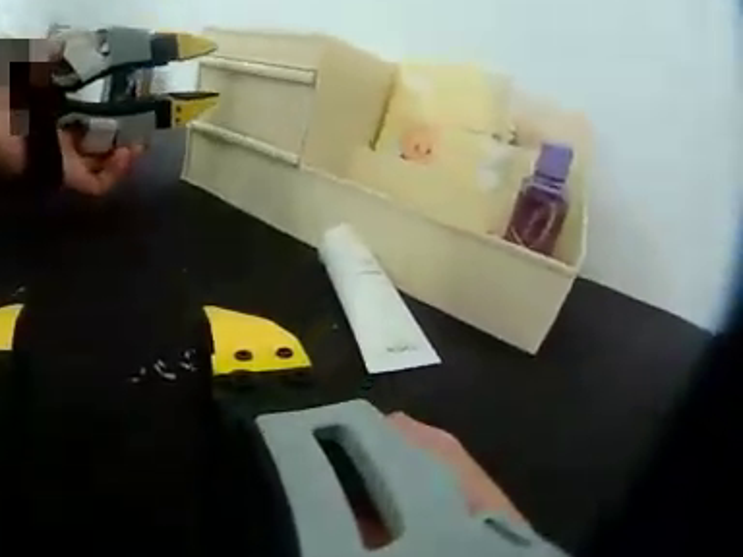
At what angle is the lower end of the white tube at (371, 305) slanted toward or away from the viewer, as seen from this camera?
Toward by 34 degrees

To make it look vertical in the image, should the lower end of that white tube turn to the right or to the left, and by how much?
Turn it left by 28 degrees

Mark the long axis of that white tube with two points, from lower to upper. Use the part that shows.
(410, 382) and (328, 230)

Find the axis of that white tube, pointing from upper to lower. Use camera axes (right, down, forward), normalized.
[0.45, 0.68, -0.58]

